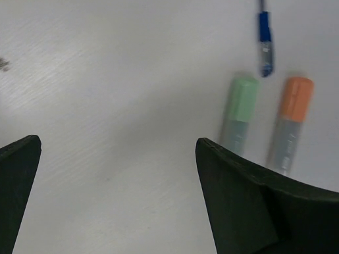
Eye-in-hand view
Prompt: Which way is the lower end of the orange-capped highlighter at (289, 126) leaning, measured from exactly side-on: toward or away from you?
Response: away

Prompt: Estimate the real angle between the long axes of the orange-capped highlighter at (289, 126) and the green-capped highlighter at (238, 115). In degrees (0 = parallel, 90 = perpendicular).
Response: 4°

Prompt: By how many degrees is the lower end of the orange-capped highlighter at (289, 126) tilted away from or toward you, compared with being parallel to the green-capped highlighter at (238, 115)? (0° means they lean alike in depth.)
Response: away by 4°

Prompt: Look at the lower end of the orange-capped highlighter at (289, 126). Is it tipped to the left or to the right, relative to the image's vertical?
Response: left

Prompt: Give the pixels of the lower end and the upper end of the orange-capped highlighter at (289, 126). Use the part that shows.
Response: (278, 173) and (301, 77)

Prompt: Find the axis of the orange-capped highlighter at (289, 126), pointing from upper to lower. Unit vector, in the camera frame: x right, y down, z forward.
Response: [-0.08, 0.93, 0.35]

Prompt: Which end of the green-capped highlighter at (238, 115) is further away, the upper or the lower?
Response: lower

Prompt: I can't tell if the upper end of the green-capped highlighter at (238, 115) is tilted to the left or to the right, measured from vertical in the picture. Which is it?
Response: right

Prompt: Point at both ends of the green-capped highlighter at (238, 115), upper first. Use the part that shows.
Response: (247, 77) and (230, 153)

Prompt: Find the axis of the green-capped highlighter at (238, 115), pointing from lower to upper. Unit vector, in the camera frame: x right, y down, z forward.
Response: [0.14, -0.94, -0.31]

